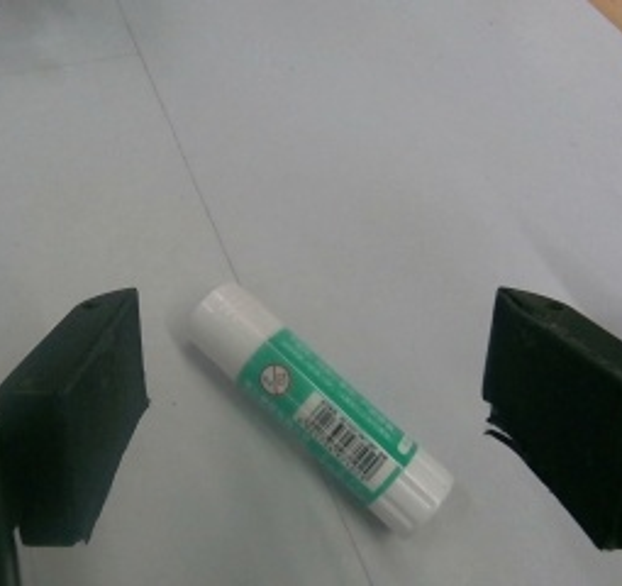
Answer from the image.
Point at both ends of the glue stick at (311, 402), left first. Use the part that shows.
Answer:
(204, 298) and (430, 518)
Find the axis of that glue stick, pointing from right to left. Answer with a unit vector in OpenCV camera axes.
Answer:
(-0.73, -0.66, 0.18)
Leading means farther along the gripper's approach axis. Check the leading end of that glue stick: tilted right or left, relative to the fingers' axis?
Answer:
Left
